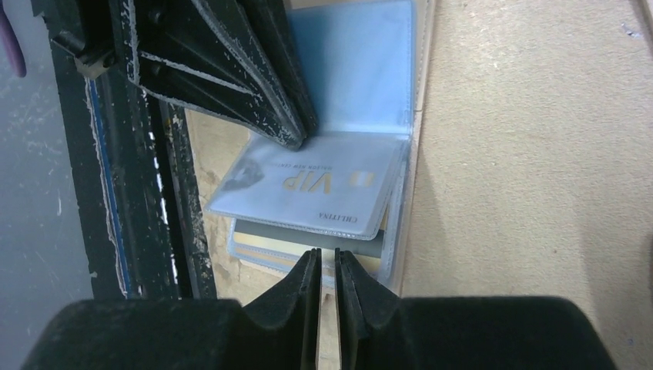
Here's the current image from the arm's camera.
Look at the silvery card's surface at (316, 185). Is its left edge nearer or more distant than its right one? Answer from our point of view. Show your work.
Normal (right, down, forward): [-0.31, -0.59, -0.75]
Result: more distant
